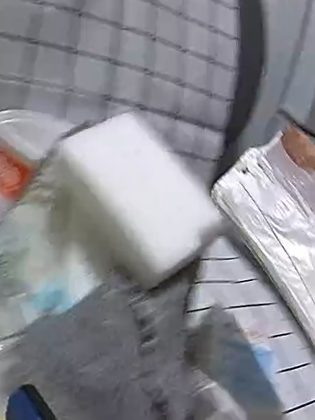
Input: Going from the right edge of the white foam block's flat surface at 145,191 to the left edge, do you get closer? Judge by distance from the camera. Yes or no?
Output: yes
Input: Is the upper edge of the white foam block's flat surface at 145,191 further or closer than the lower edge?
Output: further
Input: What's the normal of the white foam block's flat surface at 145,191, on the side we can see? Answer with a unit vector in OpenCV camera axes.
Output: [0.35, -0.52, -0.78]
